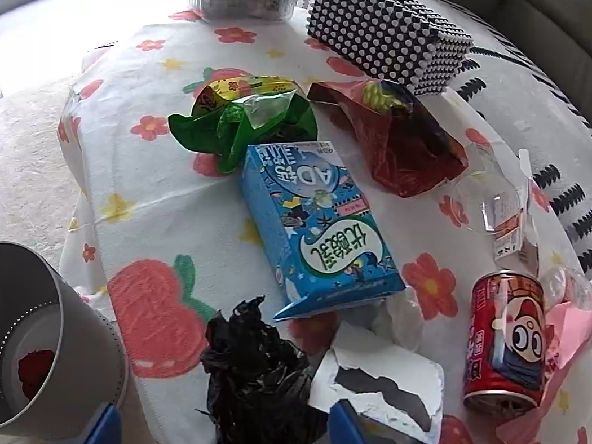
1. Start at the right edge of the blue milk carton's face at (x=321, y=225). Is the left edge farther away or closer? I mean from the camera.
closer
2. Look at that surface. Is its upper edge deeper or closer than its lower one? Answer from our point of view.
deeper
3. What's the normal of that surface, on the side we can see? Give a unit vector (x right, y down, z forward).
x=0.33, y=-0.53, z=-0.78
